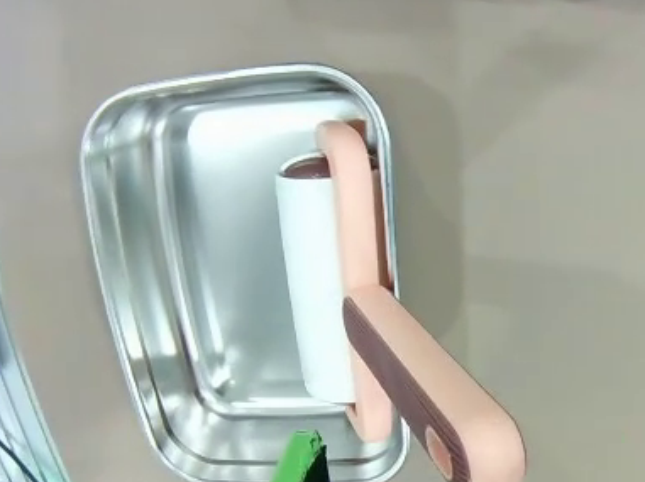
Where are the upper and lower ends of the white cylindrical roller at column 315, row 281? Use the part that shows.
column 301, row 155 and column 333, row 405
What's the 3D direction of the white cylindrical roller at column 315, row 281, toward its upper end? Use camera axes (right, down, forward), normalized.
x=-0.11, y=-0.96, z=-0.27
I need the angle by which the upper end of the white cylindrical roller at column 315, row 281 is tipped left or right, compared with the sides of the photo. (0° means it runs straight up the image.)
7° left
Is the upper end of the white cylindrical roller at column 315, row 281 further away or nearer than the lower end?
Nearer
